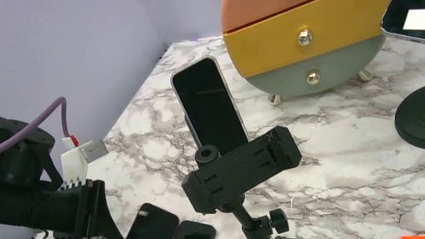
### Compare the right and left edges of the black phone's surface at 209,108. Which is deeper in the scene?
The left edge.

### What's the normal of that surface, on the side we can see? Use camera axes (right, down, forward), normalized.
[-0.19, 0.13, -0.97]

